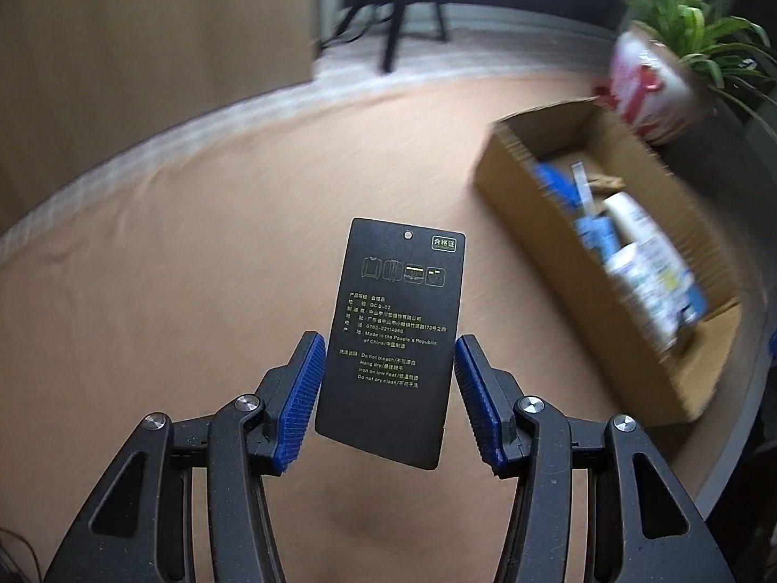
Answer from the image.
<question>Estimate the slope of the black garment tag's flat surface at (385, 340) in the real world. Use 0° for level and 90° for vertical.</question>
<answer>10 deg</answer>
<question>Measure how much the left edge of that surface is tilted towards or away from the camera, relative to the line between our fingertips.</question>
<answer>away by 5 deg</answer>
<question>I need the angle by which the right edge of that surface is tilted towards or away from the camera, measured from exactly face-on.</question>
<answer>towards by 5 deg</answer>
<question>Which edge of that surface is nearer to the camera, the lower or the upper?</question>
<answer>lower</answer>
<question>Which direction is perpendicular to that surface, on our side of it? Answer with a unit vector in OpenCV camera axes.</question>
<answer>x=-0.07, y=-0.31, z=-0.95</answer>
